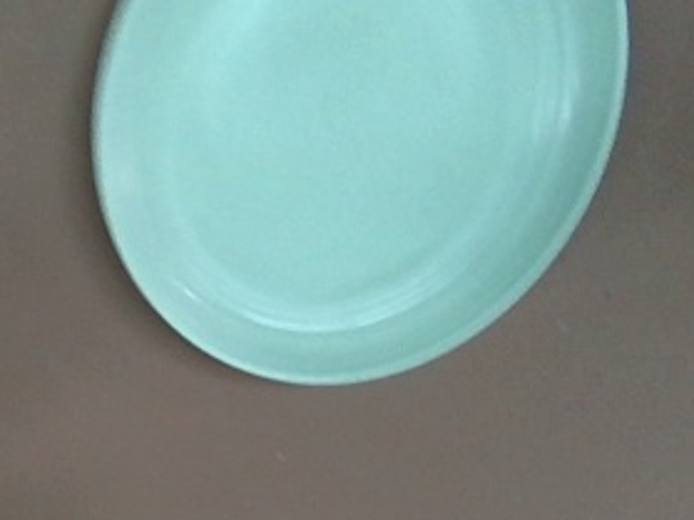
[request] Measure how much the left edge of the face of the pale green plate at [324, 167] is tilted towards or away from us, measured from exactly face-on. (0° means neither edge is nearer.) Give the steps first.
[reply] Normal (right, down, forward): [0.29, 0.20, -0.94]
Result: towards us by 16 degrees
